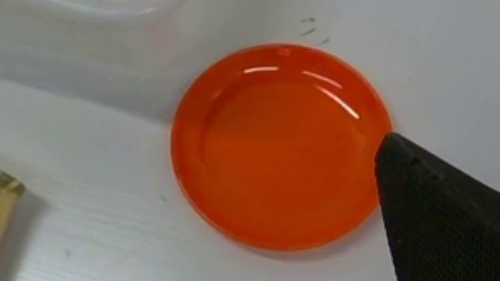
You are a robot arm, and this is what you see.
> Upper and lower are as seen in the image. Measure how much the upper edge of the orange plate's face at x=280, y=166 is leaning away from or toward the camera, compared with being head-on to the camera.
away by 21°
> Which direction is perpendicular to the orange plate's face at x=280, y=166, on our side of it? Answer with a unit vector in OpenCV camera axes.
[-0.02, -0.40, -0.92]
